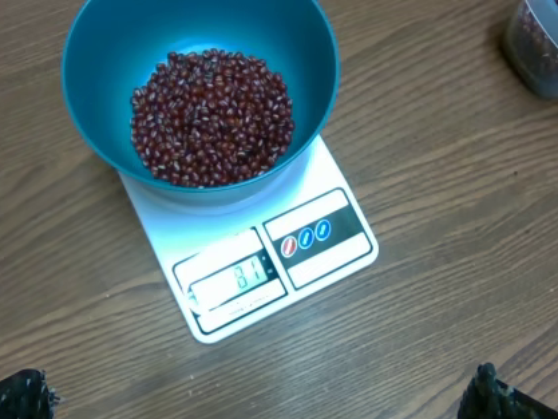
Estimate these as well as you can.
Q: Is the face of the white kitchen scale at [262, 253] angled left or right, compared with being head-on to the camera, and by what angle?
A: 4° right
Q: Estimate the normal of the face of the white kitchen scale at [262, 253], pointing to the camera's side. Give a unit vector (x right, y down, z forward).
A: [0.11, -0.22, -0.97]
